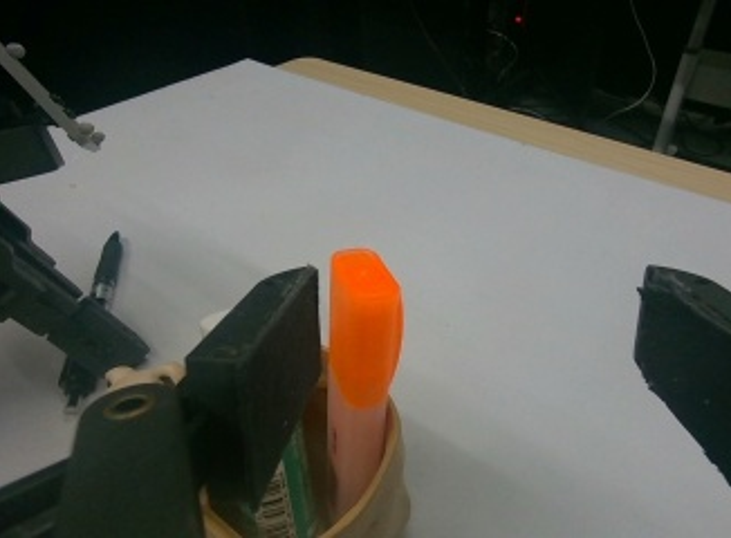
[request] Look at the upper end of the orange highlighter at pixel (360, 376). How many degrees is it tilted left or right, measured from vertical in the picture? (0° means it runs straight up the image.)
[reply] Right by 4°
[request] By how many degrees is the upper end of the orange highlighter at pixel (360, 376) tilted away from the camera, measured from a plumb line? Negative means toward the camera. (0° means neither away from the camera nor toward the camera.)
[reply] 9
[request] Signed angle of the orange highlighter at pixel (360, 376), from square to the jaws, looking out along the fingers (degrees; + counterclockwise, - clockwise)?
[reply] -7
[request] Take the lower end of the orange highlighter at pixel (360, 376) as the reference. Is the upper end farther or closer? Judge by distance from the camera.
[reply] Closer
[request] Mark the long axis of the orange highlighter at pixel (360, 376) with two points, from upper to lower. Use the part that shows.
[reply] (370, 250) and (350, 518)
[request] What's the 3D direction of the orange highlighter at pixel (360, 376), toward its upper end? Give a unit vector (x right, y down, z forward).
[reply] [0.06, -0.86, -0.51]
